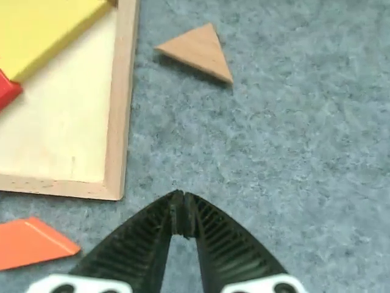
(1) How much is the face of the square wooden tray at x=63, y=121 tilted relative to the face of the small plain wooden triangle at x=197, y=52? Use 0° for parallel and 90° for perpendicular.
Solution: 1 deg
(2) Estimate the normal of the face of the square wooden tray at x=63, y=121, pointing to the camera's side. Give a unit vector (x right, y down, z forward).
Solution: x=-0.04, y=0.06, z=-1.00
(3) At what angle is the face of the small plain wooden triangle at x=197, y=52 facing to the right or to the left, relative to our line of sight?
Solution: 0 deg
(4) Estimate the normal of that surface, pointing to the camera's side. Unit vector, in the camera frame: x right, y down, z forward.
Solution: x=-0.02, y=0.07, z=-1.00
